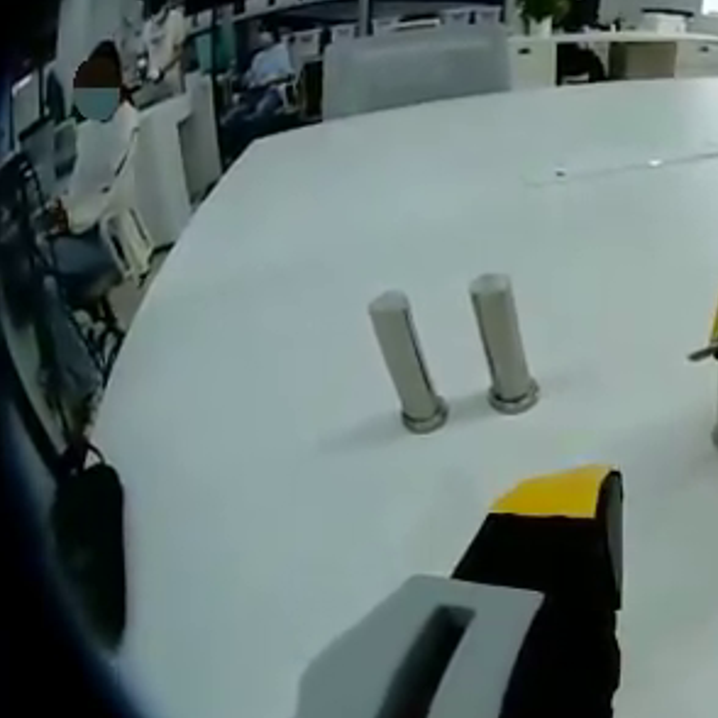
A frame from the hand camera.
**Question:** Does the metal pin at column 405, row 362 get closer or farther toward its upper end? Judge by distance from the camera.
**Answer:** Closer

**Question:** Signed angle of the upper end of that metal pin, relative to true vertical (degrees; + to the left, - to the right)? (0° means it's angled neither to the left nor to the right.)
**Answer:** 0

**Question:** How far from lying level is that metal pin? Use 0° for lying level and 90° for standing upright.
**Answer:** 89 degrees

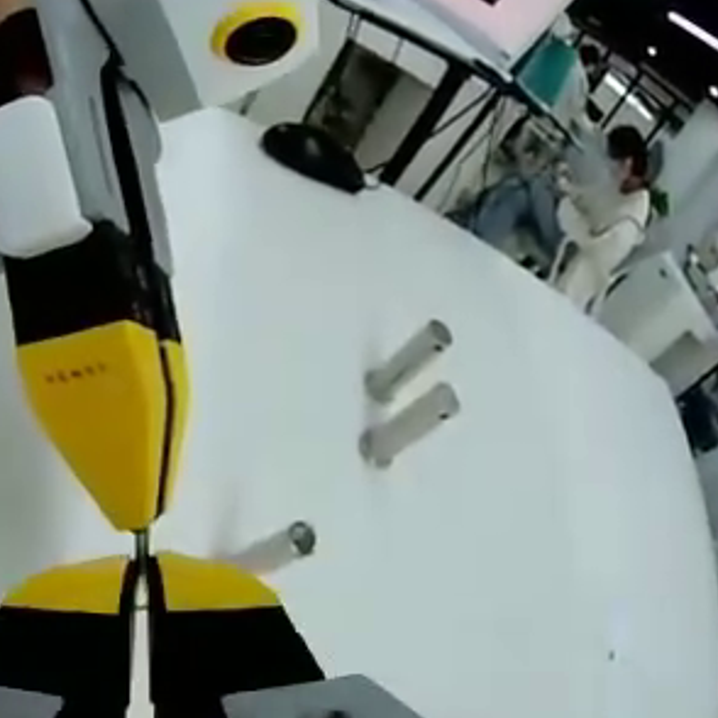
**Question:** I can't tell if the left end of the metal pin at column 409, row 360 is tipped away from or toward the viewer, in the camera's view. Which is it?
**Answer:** Away

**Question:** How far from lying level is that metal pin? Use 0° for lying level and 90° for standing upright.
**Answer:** 89 degrees

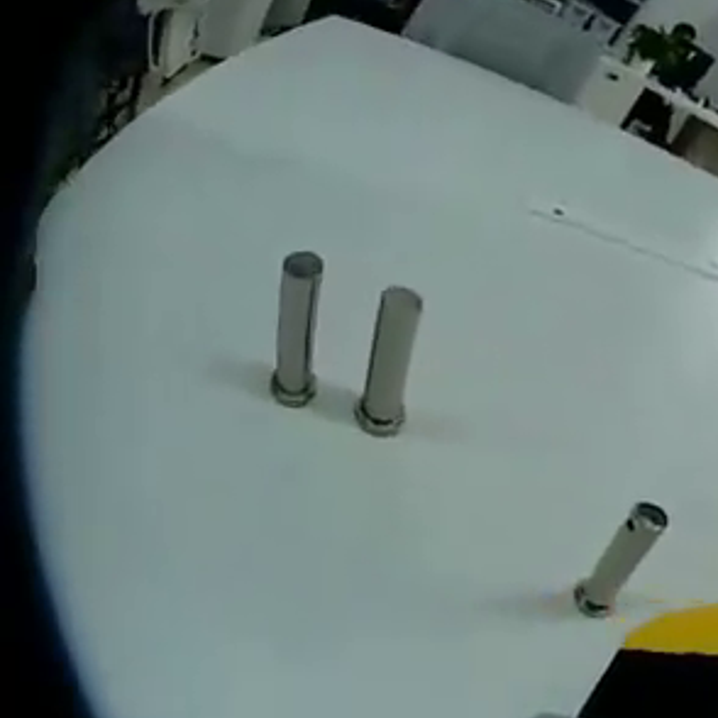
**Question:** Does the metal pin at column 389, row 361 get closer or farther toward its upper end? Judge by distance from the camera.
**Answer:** Closer

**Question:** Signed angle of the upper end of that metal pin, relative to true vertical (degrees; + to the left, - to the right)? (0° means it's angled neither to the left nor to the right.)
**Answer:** 3

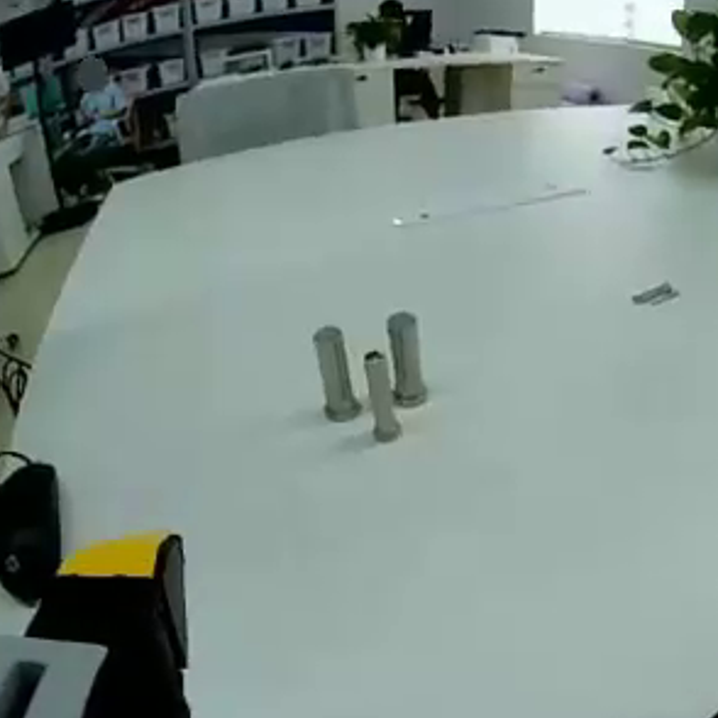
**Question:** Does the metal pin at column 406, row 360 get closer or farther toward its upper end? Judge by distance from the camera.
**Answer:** Closer

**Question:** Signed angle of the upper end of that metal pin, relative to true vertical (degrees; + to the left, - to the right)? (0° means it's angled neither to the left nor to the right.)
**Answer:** 1

